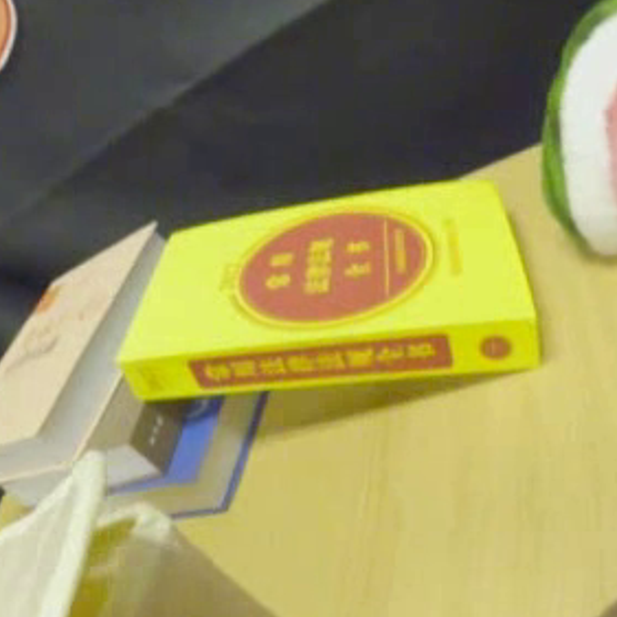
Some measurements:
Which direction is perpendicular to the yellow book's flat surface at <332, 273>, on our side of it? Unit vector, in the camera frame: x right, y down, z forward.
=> (-0.26, -0.75, -0.60)
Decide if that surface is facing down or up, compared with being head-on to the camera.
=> Up.
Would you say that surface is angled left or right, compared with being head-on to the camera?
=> Left.
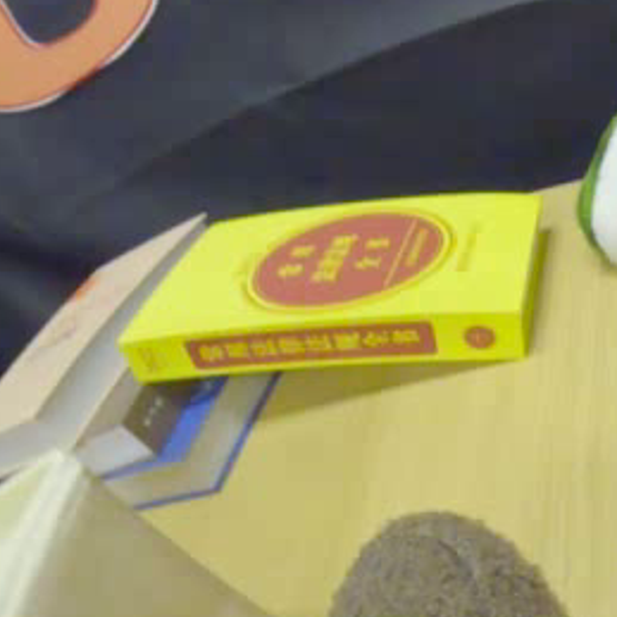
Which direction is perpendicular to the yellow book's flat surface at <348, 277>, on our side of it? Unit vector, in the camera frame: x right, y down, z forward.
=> (-0.26, -0.80, -0.55)
